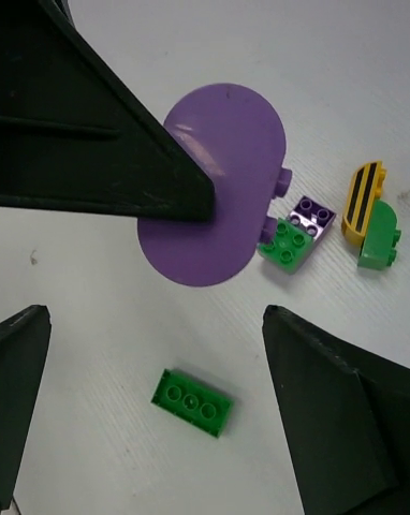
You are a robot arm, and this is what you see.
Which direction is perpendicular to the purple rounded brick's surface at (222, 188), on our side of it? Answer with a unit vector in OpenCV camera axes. [-0.09, 0.07, -0.99]
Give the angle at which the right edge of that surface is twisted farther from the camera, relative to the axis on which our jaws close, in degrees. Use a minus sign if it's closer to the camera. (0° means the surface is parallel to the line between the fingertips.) -11
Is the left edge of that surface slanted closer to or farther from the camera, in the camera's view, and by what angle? 3 degrees farther from the camera
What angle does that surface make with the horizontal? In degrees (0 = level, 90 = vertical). 20 degrees
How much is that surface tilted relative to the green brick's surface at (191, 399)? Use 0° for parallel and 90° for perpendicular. 24 degrees
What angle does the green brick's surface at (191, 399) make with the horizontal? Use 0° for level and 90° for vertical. 3 degrees
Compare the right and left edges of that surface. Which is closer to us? the right edge
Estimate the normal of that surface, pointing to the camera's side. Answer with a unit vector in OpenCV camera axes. [-0.24, -0.30, -0.92]
